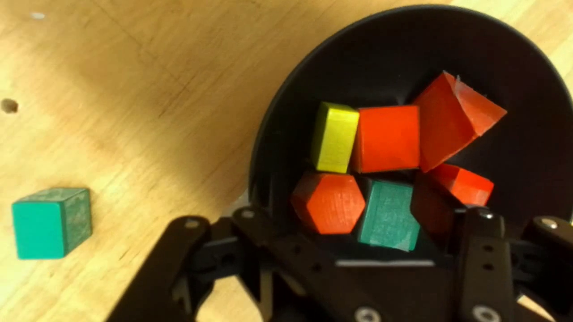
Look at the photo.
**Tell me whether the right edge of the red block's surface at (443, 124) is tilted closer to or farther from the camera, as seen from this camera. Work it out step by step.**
Normal (right, down, forward): (-0.90, -0.05, -0.43)
Result: Closer.

